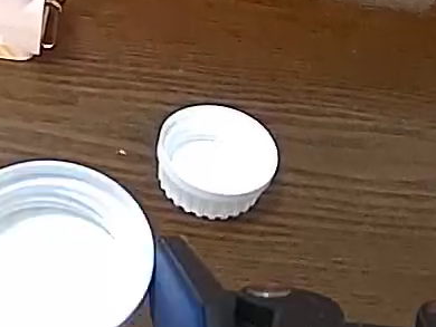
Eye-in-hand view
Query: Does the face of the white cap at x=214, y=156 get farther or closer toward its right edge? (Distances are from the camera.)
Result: farther
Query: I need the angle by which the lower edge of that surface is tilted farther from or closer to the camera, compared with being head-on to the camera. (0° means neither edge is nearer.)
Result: 37° closer to the camera
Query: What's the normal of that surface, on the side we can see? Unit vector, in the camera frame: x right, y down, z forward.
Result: (0.16, -0.59, -0.79)
